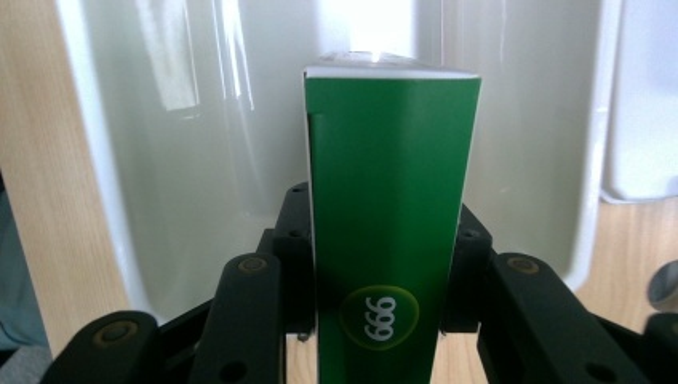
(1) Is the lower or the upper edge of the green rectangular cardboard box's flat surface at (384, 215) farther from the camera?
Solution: Lower.
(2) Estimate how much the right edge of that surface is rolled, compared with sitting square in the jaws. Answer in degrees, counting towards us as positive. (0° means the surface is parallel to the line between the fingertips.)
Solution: 1
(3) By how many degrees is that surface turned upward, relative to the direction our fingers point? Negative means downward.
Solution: -3
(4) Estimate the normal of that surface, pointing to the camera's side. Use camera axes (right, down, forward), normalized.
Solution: [-0.01, 0.35, -0.94]
